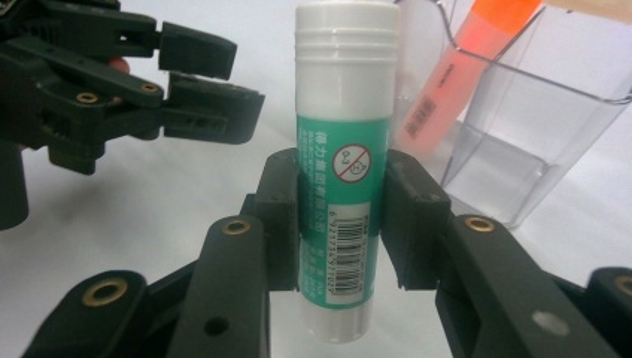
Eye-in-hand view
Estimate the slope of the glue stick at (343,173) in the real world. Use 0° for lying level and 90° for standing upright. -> 50°
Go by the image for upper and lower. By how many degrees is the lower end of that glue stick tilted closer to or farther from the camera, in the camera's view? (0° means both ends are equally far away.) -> farther by 16°
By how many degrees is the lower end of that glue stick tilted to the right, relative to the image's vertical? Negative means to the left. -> -2
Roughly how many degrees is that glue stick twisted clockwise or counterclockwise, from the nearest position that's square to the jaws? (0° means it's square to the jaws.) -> 0°
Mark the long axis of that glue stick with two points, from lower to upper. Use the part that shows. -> (337,342) and (348,0)
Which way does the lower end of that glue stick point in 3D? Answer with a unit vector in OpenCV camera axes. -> x=-0.01, y=0.97, z=0.23
